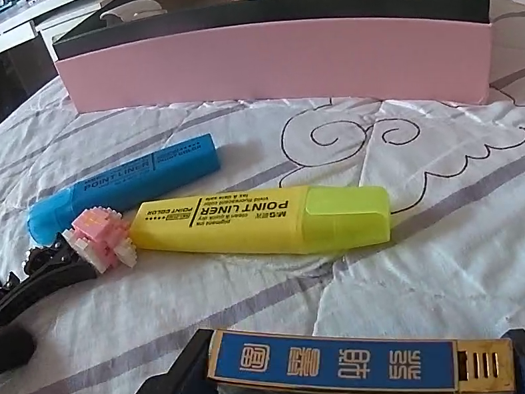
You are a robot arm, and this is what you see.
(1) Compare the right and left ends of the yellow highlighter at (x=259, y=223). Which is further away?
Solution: The left end.
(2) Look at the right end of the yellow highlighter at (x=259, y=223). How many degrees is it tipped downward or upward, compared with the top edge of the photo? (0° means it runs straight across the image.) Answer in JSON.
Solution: {"direction": "up", "degrees": 3}
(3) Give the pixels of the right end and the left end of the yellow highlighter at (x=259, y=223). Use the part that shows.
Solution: (x=390, y=217) and (x=129, y=230)
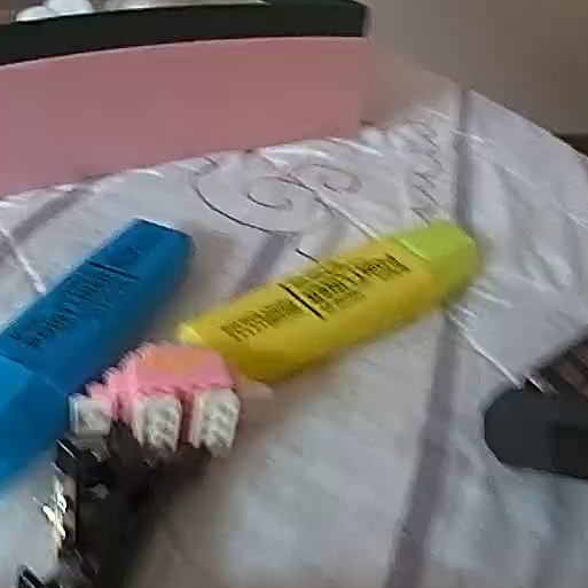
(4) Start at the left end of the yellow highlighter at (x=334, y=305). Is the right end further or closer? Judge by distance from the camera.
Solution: Further.
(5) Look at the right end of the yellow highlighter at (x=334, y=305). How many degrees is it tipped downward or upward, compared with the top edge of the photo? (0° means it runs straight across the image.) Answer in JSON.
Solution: {"direction": "up", "degrees": 22}
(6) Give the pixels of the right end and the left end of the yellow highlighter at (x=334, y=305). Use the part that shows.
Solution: (x=478, y=246) and (x=189, y=364)
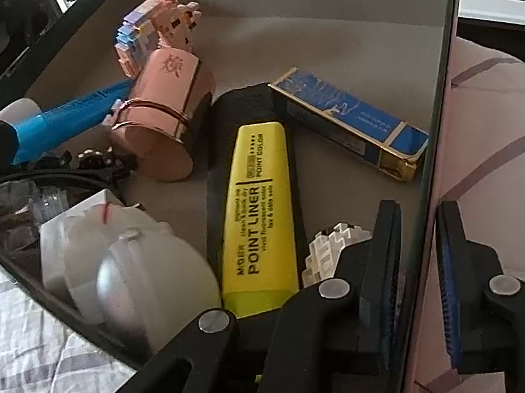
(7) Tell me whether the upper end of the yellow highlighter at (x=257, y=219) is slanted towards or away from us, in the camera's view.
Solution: Away.
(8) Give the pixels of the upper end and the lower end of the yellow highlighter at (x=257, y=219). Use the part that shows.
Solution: (x=258, y=120) and (x=263, y=317)
